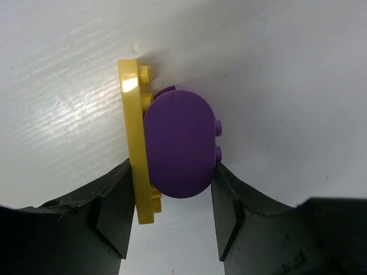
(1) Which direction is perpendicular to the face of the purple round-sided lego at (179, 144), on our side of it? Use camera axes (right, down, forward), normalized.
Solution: x=0.00, y=0.25, z=-0.97
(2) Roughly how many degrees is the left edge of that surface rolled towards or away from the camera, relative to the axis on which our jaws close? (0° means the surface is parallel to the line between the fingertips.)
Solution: 0 degrees
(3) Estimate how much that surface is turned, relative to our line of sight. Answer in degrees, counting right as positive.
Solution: -1
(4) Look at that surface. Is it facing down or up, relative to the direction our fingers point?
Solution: up
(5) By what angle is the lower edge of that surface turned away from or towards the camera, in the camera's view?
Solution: 16 degrees away from the camera
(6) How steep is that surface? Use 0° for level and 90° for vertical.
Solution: 5 degrees
